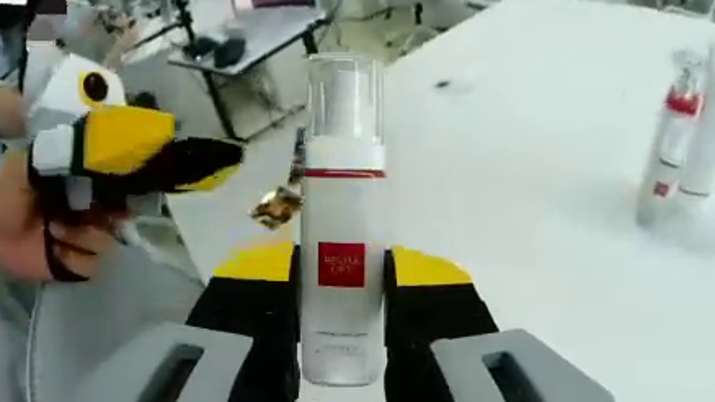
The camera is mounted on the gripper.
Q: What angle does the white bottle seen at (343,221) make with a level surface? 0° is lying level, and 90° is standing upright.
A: 47 deg
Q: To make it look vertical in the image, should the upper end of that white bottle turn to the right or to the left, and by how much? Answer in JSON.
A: {"turn": "left", "degrees": 1}
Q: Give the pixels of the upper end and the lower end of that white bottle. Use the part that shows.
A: (346,54) and (339,385)
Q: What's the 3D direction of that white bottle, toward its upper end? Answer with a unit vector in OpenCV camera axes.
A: [0.02, -1.00, -0.05]
